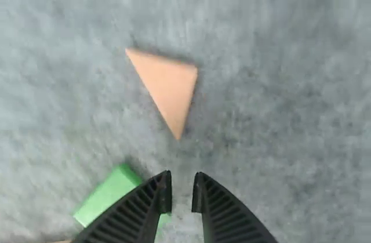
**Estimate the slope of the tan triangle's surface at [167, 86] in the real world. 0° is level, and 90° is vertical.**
3°

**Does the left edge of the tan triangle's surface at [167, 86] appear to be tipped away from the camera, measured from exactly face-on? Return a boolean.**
True

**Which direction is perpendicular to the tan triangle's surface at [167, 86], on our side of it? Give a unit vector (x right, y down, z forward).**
(-0.08, 0.13, -0.99)

